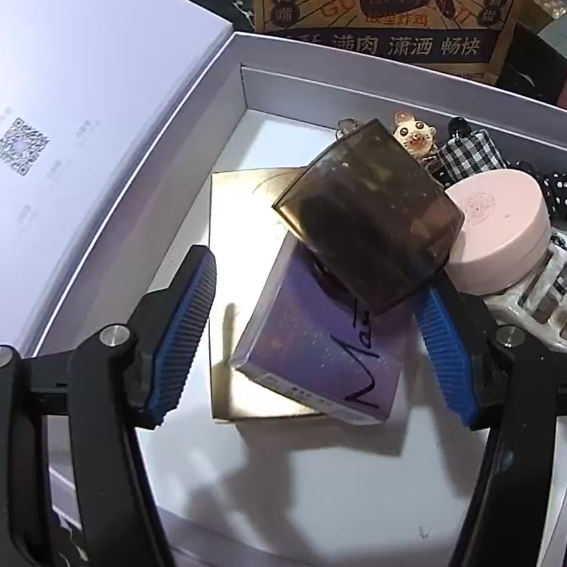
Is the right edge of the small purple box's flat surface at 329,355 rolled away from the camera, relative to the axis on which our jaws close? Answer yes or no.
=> Yes
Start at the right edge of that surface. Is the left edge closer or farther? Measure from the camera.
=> Closer
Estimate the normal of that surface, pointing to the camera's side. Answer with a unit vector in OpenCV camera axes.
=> [0.38, -0.20, -0.90]
